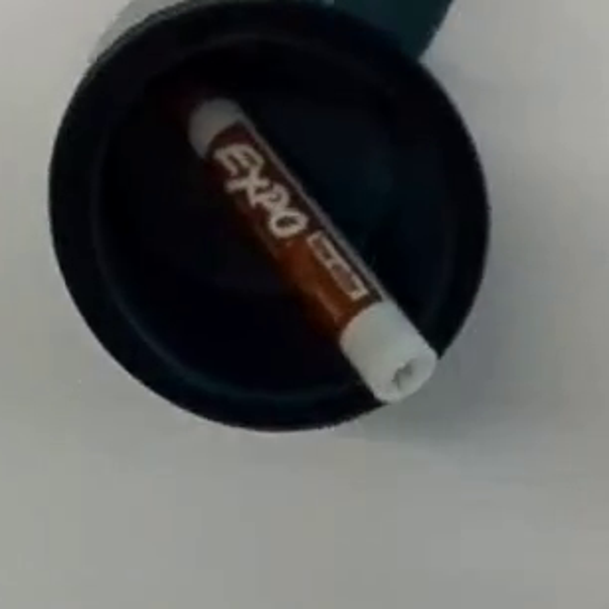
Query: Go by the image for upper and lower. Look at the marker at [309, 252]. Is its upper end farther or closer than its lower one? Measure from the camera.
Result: farther
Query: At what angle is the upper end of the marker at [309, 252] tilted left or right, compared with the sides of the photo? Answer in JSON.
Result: {"direction": "left", "degrees": 37}
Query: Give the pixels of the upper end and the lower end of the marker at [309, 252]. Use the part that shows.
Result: [195, 103] and [414, 390]
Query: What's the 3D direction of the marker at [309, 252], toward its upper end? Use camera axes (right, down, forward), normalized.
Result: x=-0.54, y=-0.70, z=0.46
